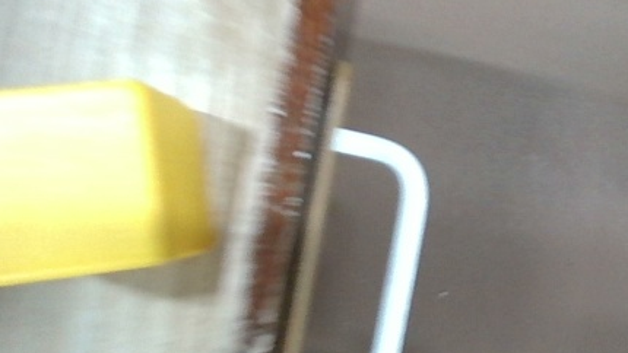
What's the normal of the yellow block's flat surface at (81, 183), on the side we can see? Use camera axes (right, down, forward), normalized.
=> (-0.02, -0.03, -1.00)
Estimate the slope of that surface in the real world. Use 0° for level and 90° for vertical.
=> 8°
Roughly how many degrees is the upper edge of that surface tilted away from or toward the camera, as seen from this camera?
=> away by 1°
